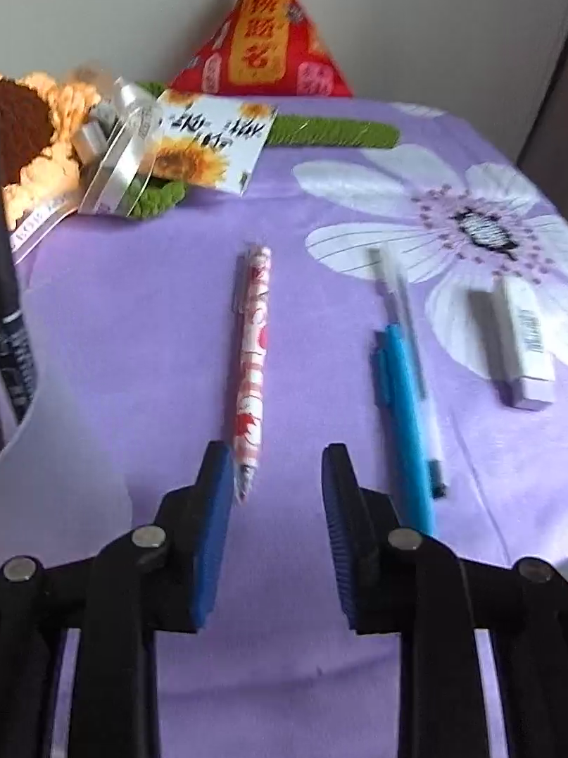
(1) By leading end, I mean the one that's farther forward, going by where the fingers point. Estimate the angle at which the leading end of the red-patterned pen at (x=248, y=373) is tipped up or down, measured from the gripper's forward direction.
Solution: 38 degrees up
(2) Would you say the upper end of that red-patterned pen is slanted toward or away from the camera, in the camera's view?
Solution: Away
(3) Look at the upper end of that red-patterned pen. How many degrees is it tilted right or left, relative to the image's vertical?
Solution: 3 degrees right
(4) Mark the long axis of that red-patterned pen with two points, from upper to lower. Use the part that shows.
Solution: (x=256, y=245) and (x=243, y=502)
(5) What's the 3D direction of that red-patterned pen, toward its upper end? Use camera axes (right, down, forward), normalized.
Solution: (0.00, -0.84, 0.54)
